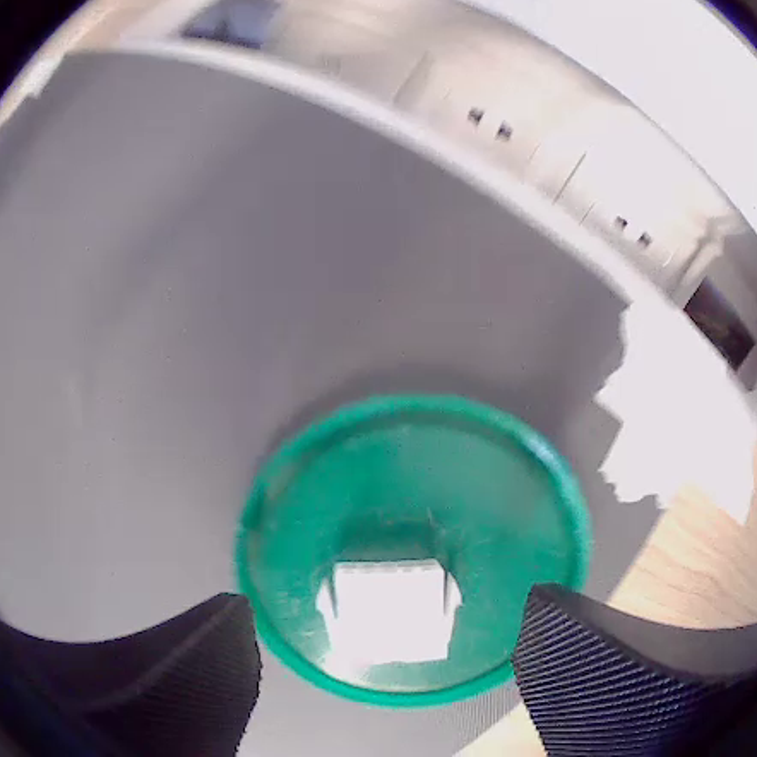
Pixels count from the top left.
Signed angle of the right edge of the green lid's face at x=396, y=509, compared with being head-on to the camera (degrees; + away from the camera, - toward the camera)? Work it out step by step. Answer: Normal (right, down, forward): x=0.06, y=-0.05, z=-1.00
Result: 6
